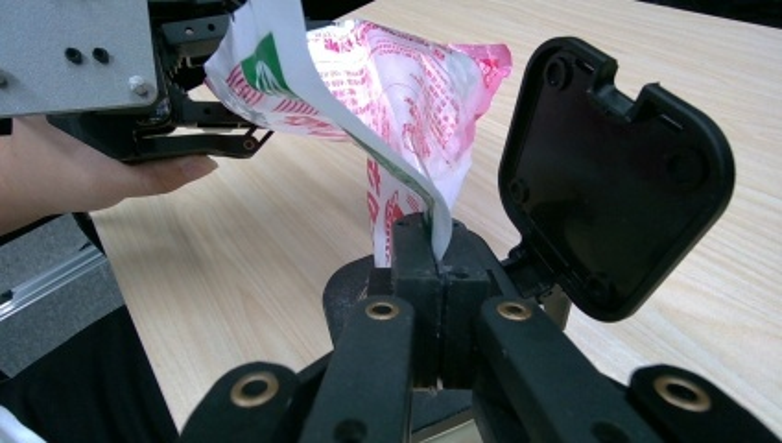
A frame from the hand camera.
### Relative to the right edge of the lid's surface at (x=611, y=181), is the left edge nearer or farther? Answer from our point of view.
farther

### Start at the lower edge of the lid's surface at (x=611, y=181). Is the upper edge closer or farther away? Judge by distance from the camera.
closer

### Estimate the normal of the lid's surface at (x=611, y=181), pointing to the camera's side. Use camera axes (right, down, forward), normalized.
x=-0.95, y=0.25, z=-0.21

